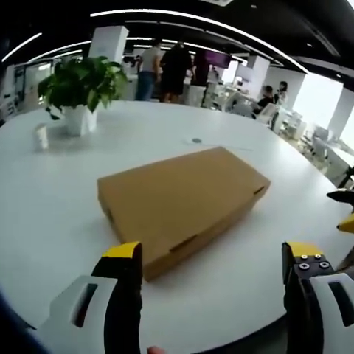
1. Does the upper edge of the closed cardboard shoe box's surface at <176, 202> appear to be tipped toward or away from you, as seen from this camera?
away
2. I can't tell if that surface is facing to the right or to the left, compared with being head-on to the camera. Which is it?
right
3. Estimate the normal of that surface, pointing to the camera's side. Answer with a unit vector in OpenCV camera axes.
x=0.13, y=-0.77, z=-0.63
